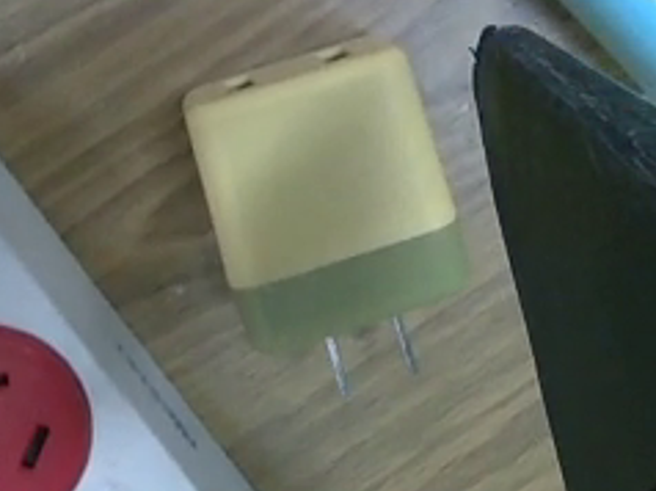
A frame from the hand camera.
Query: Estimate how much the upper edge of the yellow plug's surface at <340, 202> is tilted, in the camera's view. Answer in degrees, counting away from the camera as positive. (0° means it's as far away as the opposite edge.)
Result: -14
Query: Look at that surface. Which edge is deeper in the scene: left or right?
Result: The right edge
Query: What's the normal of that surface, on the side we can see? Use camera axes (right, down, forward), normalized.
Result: [0.12, 0.27, -0.95]
